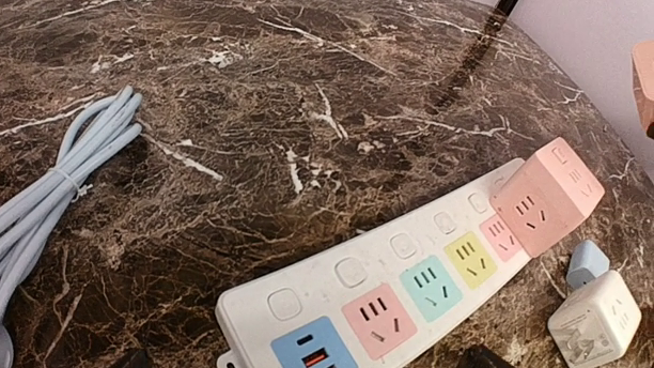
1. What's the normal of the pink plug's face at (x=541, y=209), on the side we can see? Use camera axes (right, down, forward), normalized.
(-0.80, 0.29, -0.52)
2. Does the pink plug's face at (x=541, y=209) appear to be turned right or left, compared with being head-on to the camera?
left
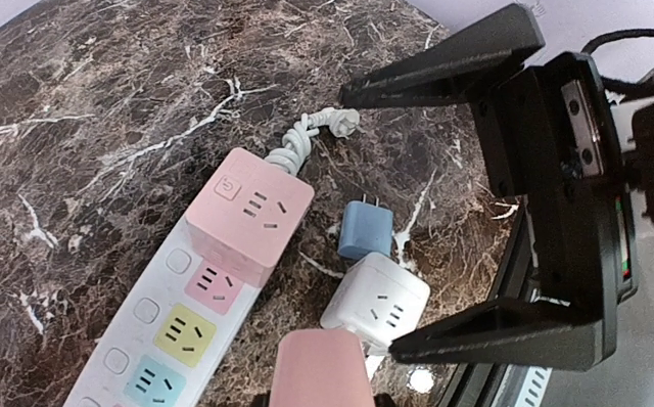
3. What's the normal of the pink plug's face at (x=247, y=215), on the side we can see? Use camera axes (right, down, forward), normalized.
(0.28, -0.42, -0.86)
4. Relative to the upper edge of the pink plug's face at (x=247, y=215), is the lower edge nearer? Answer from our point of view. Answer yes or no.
yes
